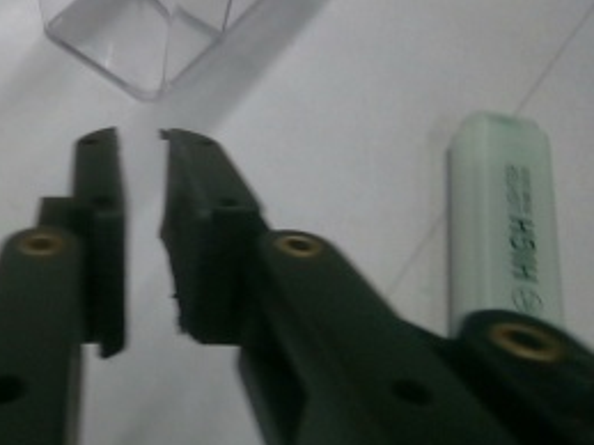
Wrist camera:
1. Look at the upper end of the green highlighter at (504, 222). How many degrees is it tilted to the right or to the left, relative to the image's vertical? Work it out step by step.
Ends: upper (500, 109); lower (509, 335)
Result: To the left by 2°
